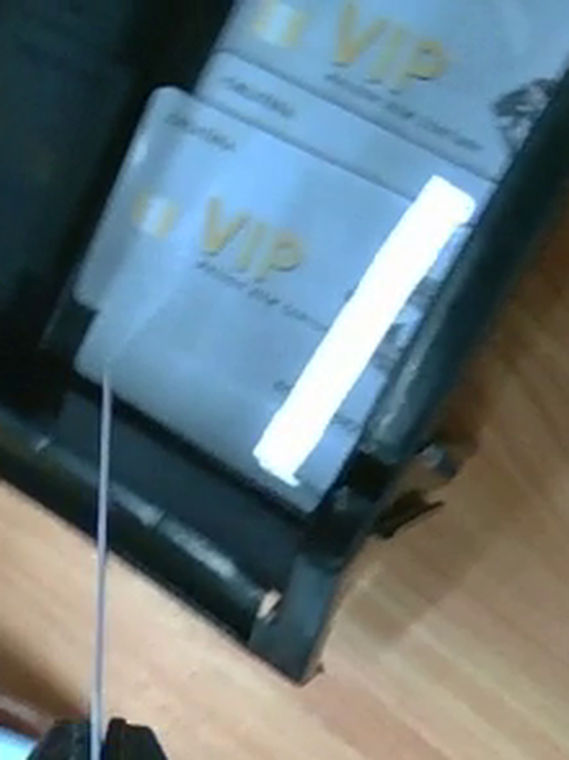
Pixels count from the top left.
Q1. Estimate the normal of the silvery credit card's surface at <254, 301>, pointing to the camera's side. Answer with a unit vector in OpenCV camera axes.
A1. (-0.30, 0.01, -0.95)

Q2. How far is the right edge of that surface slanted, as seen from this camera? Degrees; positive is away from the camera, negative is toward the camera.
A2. -19

